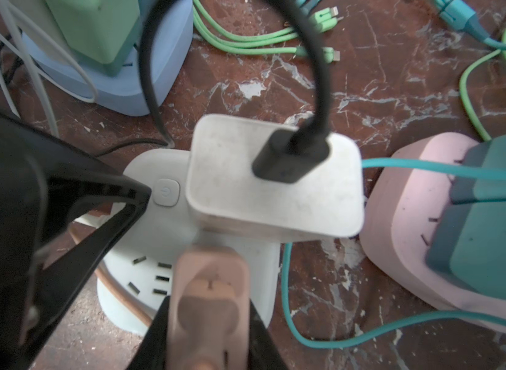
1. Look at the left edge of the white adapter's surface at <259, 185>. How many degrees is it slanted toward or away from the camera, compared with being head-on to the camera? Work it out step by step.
Normal (right, down, forward): x=0.14, y=-0.26, z=-0.96
Result: toward by 10°
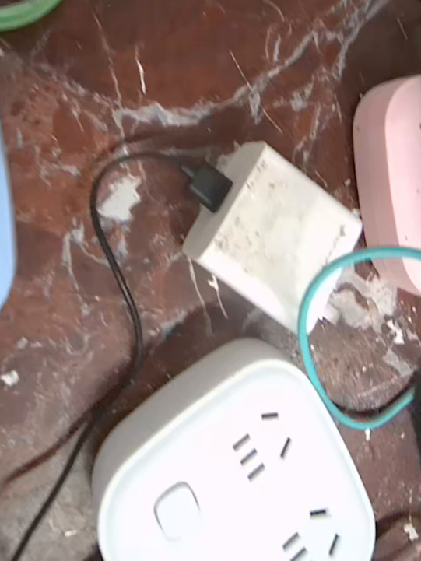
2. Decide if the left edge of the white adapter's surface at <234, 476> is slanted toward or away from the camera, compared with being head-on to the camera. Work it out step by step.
Normal (right, down, forward): x=0.32, y=0.19, z=-0.93
Result: toward
